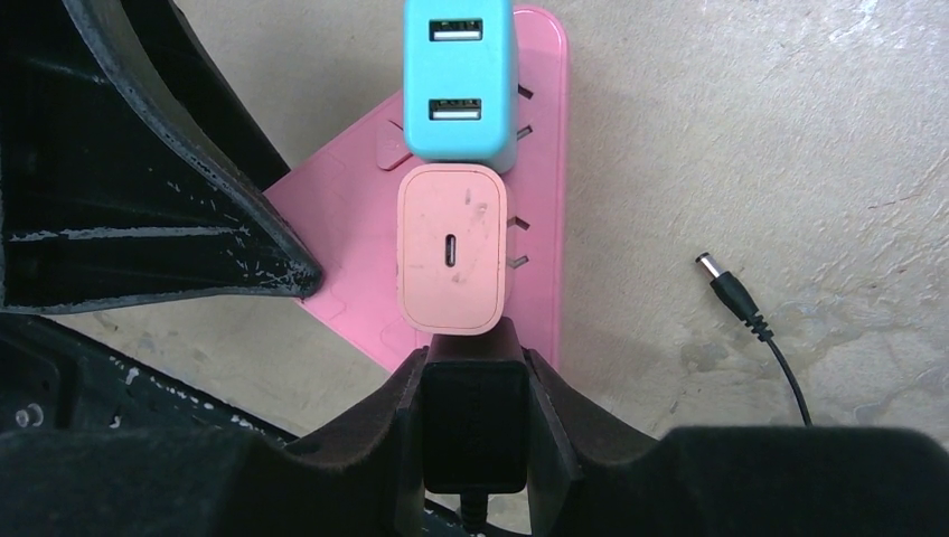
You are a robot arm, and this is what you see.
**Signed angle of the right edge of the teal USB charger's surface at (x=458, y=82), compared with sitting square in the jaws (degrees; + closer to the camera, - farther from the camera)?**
5

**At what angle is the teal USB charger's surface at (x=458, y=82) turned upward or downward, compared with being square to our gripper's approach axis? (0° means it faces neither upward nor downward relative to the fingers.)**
up by 41 deg

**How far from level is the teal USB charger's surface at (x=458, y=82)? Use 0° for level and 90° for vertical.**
12 deg

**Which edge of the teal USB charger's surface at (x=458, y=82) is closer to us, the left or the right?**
right

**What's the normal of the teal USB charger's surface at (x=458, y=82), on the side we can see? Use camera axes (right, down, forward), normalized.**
[-0.11, 0.08, -0.99]

